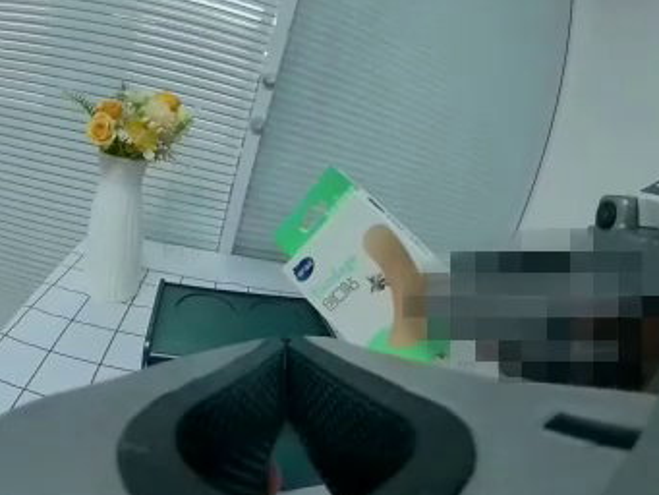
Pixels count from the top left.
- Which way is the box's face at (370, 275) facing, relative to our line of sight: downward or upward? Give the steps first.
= Normal (right, down, forward): (-0.22, 0.07, -0.97)
Result: Down.
